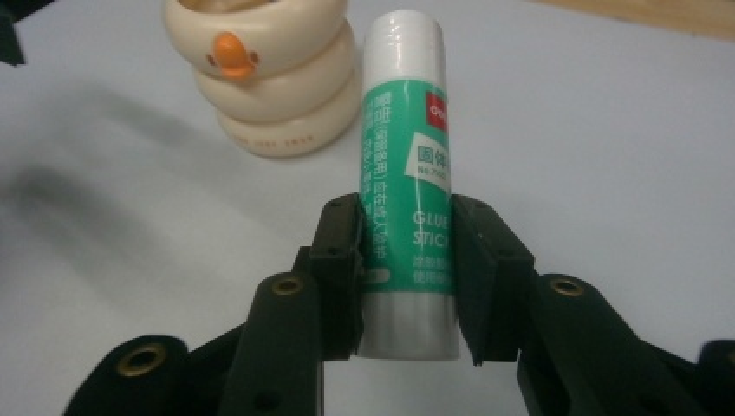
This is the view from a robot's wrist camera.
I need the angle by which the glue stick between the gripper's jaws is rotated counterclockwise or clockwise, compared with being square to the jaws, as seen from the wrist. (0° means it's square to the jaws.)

2 degrees counterclockwise

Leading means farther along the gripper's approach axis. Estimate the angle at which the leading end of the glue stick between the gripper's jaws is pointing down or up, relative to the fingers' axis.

57 degrees up

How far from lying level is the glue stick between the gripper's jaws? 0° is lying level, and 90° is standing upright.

18 degrees

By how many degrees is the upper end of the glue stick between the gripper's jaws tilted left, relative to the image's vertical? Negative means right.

3

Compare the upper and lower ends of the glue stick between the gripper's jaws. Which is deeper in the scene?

upper

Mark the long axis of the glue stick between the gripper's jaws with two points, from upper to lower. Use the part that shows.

(396, 11) and (416, 359)

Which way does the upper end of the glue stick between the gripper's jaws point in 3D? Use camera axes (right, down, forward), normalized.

x=-0.03, y=-0.96, z=0.26

